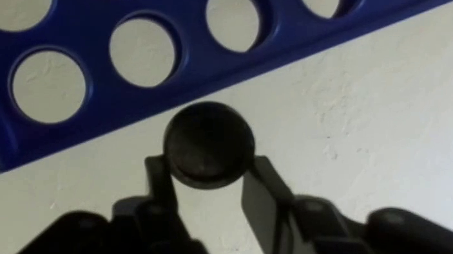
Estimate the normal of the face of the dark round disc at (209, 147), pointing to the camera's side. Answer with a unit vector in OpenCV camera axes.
[0.13, 0.02, -0.99]
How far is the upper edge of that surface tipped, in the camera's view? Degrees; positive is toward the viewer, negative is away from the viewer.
4
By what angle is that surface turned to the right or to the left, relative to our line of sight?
6° right
